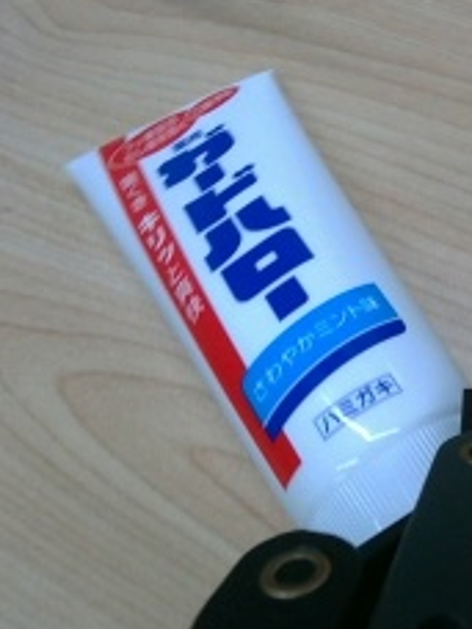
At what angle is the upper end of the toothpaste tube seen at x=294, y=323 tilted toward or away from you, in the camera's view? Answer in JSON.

{"direction": "away", "degrees": 31}

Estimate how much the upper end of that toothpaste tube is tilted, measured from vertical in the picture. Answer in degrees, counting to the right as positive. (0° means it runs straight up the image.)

-33

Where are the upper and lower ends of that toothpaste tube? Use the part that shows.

x=160, y=114 and x=414, y=510

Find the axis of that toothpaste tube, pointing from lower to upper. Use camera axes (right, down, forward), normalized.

(-0.42, -0.76, 0.50)

